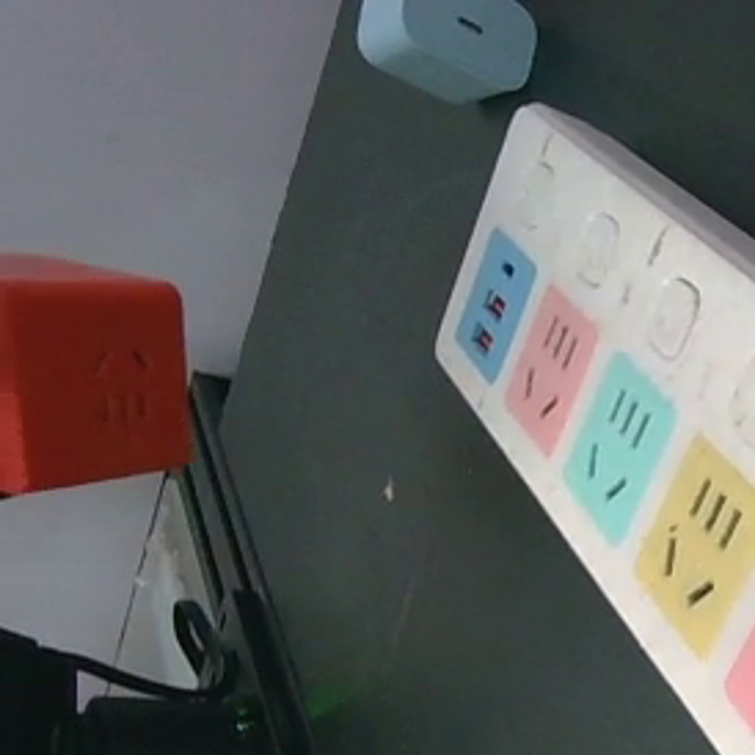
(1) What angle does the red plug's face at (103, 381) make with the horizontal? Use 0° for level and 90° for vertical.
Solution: 65°
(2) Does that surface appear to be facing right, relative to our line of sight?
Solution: yes
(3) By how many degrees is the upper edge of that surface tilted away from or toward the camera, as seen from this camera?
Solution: 6° toward
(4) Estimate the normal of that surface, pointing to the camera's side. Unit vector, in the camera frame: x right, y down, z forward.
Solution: x=0.68, y=0.10, z=-0.73
